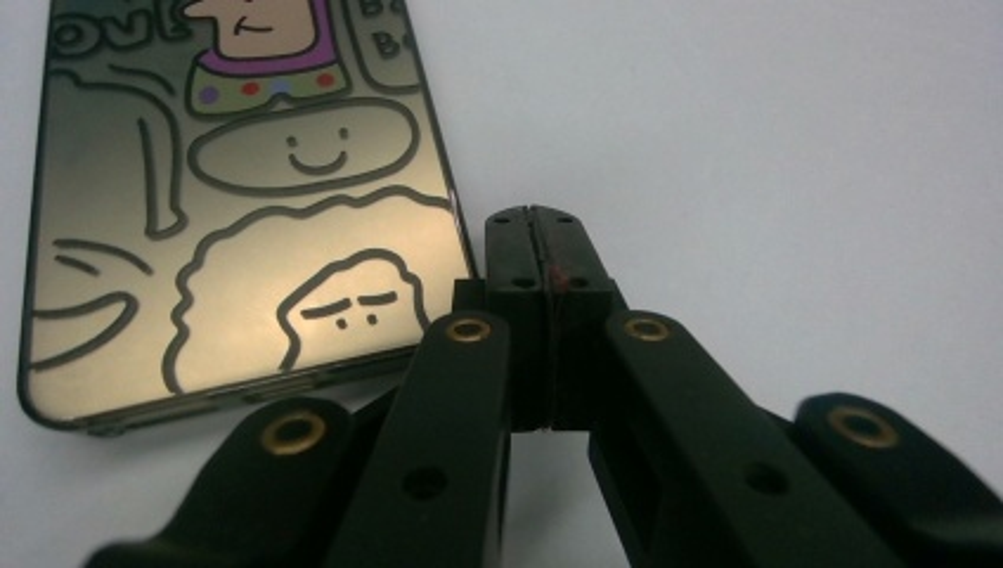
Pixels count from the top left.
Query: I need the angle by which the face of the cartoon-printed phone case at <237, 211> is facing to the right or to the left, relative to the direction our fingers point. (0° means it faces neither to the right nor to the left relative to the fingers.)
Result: 8° to the right
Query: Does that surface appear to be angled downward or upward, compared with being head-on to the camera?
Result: upward
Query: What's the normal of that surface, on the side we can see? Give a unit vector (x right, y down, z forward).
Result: x=0.10, y=-0.39, z=-0.91
